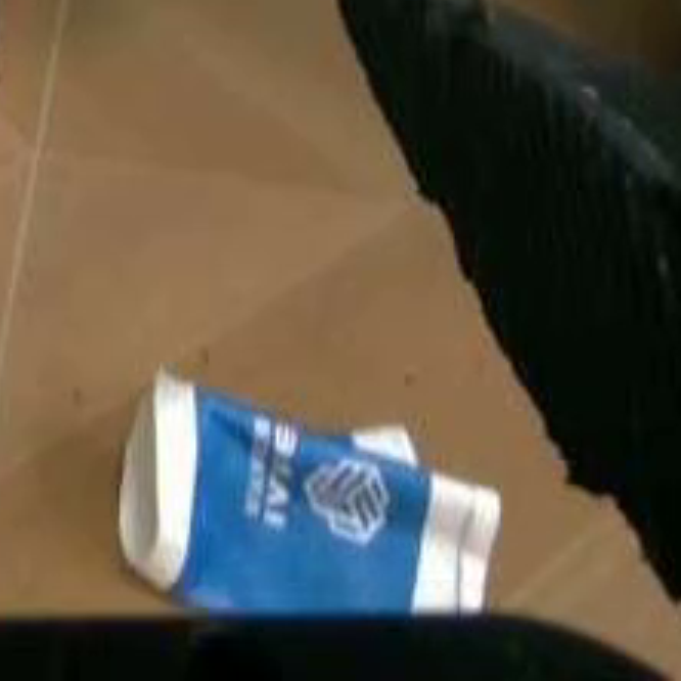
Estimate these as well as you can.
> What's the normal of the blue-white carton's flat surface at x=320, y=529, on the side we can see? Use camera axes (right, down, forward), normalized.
x=0.13, y=0.31, z=-0.94
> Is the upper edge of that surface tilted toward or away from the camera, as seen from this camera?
toward the camera
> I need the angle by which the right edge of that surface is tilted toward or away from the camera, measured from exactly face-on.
6 degrees away from the camera
